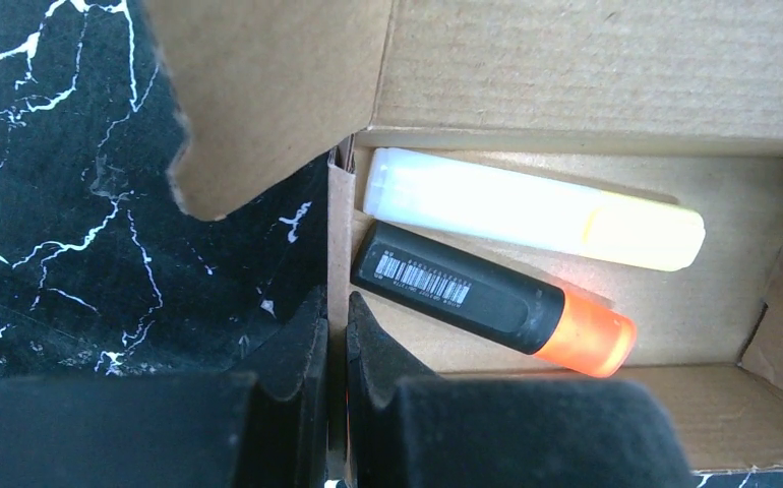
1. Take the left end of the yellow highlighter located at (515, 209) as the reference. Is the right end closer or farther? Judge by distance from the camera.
Farther
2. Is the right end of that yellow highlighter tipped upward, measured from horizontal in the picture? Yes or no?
No
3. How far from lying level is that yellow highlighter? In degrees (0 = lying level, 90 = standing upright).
5°
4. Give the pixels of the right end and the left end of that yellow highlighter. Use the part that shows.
(701, 245) and (367, 181)
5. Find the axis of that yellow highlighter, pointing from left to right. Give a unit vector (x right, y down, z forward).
x=0.96, y=0.17, z=0.23
